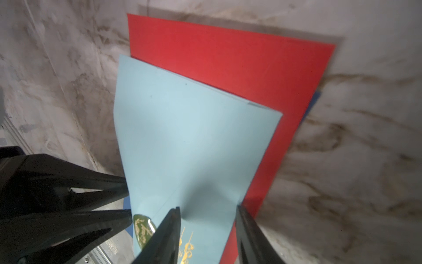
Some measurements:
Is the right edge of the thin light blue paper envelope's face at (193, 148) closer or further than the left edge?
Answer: closer
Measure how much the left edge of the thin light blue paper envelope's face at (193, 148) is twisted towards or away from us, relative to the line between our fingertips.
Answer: away by 27 degrees
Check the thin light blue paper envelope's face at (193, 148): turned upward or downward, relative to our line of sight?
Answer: down
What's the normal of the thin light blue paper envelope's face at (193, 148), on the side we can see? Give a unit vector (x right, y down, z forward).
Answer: x=-0.44, y=0.23, z=-0.87
